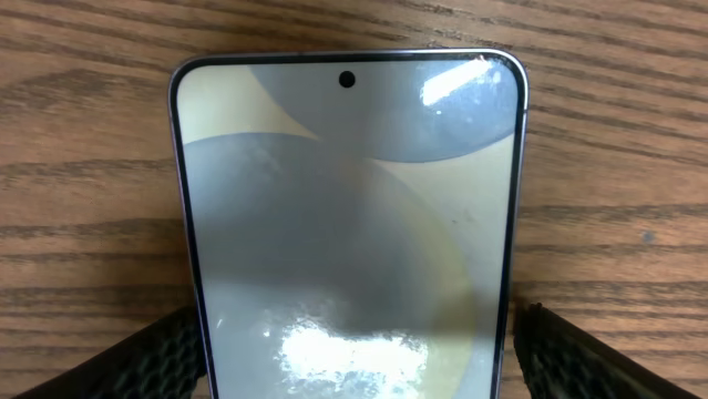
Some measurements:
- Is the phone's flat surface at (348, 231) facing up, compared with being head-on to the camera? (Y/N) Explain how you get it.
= Normal (right, down, forward): [0.02, 0.23, -0.97]
Result: N
